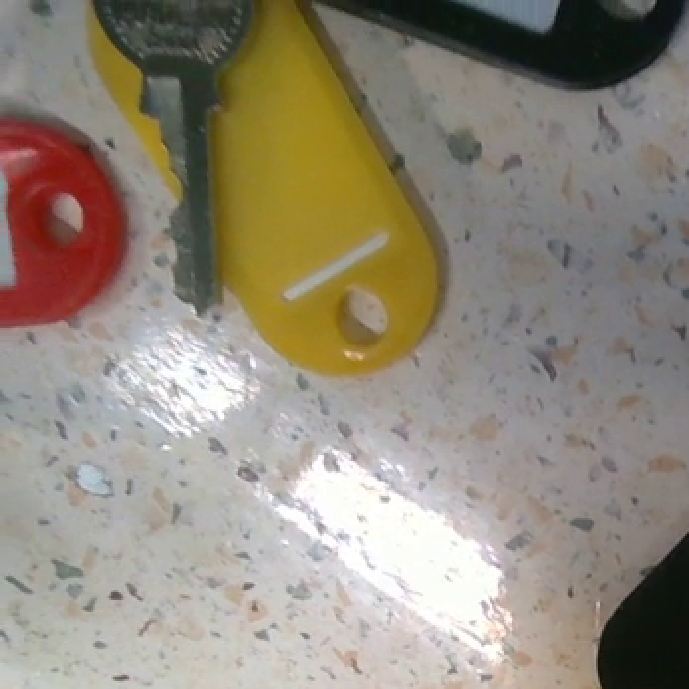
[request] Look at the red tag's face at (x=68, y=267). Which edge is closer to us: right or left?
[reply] right
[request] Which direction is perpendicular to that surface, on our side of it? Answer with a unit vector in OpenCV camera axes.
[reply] [-0.33, 0.02, -0.95]
